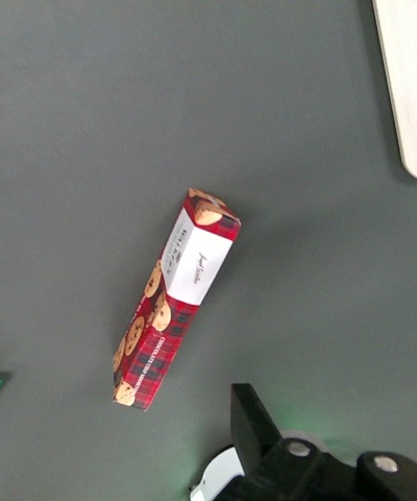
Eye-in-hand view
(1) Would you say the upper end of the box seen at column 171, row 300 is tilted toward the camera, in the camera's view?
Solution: Yes
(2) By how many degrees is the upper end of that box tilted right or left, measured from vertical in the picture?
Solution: 25° right
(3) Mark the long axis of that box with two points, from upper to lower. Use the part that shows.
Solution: column 219, row 198 and column 122, row 405
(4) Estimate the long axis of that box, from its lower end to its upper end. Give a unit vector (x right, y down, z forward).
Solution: [0.41, -0.88, -0.26]
